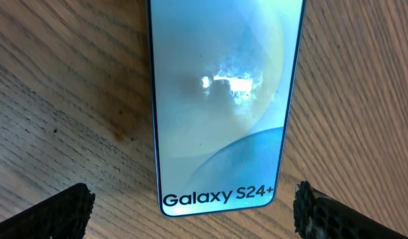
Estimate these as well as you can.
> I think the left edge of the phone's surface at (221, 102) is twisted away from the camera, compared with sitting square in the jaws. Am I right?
No.
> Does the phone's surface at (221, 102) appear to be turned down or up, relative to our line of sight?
Down.
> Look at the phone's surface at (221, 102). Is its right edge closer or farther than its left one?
Farther.
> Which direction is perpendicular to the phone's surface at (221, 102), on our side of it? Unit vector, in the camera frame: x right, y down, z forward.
[0.18, 0.33, -0.93]
